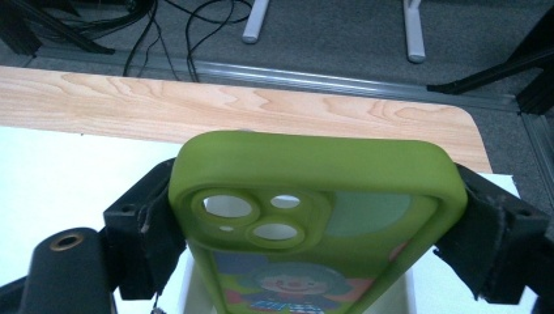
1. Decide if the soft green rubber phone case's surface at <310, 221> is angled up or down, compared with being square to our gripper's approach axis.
Down.
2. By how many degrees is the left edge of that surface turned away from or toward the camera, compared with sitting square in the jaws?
Away from the camera by 1 degree.
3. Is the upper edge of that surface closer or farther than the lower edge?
Closer.
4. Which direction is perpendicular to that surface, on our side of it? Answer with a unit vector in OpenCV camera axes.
x=-0.02, y=0.72, z=-0.70
